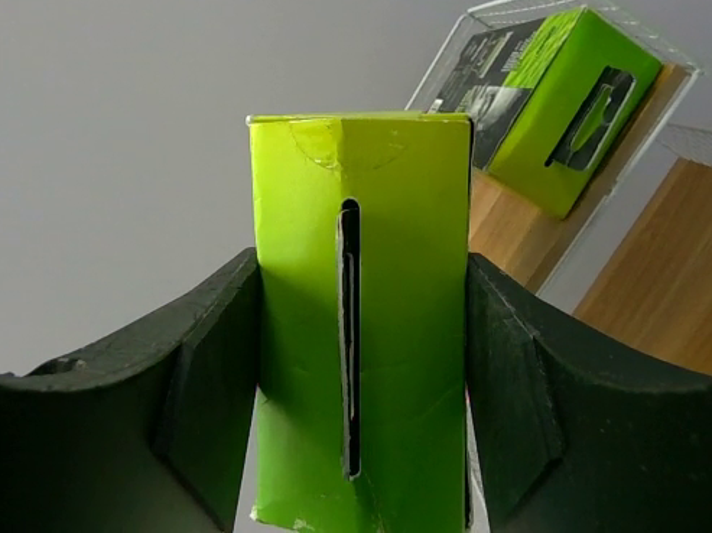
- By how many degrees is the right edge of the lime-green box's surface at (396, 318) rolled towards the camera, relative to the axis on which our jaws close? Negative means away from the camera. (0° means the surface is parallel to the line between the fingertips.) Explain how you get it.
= Normal (right, down, forward): [0.11, 0.24, -0.97]
Line between the fingertips: [1.00, 0.01, -0.01]
Result: -7
